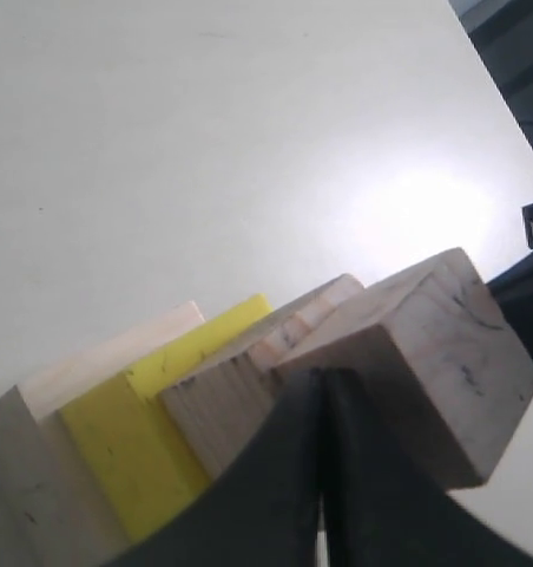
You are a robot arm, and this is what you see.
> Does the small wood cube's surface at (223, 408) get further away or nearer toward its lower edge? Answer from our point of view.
further away
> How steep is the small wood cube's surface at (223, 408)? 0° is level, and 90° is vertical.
90 deg
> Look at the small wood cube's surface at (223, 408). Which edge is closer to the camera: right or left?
the right edge
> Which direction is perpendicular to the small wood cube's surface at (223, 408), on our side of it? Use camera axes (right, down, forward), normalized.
[-0.64, 0.38, -0.67]
